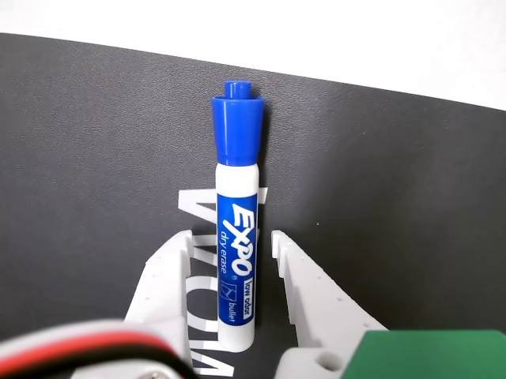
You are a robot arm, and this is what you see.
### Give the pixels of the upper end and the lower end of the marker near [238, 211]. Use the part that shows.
[239, 81] and [236, 351]

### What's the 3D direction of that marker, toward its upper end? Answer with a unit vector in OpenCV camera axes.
[0.03, -0.94, -0.34]

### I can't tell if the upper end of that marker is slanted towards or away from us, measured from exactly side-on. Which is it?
towards us

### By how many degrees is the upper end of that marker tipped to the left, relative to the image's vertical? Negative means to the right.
-1

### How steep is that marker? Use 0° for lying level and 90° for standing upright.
1°

